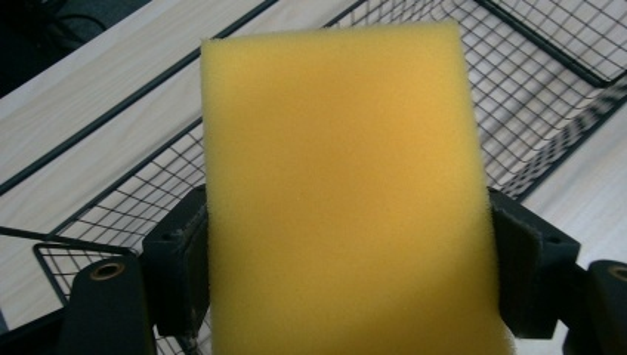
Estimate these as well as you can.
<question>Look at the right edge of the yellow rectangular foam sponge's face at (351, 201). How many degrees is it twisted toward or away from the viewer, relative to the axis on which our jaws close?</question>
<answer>away by 1°</answer>
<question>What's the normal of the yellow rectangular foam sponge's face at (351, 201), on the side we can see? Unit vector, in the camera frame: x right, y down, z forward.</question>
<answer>x=0.02, y=-0.10, z=-0.99</answer>
